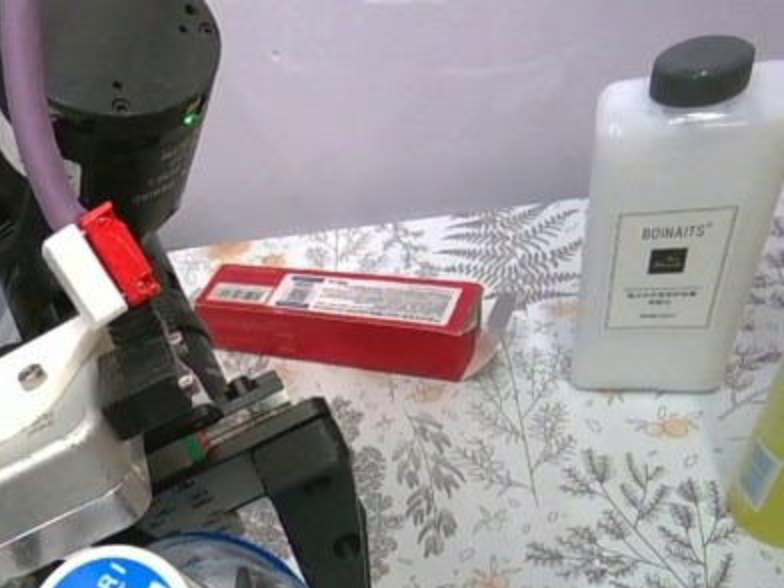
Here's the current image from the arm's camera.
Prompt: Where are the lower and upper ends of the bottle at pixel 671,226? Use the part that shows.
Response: 647,392 and 700,37

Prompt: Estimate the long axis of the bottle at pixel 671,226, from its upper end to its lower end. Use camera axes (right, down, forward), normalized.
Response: (0.14, 0.81, 0.57)

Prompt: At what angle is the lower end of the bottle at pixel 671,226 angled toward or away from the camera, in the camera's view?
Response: 34 degrees away

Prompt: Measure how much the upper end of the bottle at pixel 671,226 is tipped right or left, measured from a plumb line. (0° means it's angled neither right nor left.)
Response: 2 degrees left

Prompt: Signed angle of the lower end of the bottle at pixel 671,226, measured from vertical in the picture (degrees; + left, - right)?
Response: 8

